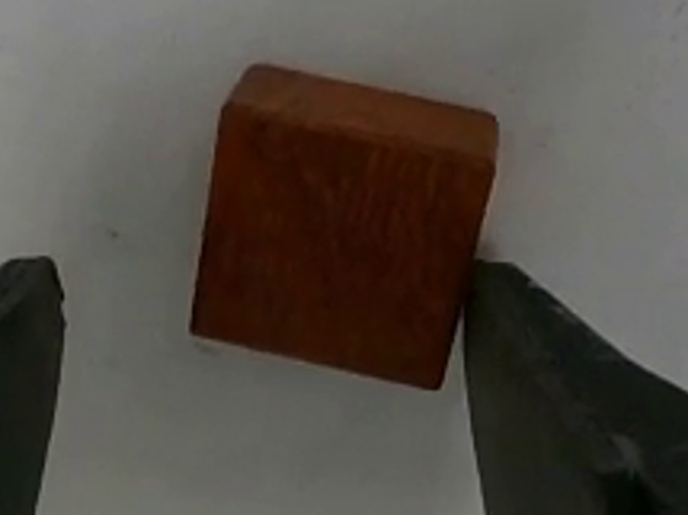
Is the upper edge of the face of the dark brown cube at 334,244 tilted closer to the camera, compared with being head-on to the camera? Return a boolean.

True

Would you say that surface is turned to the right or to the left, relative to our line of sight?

Left

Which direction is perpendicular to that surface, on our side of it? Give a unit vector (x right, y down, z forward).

x=-0.14, y=0.47, z=-0.87

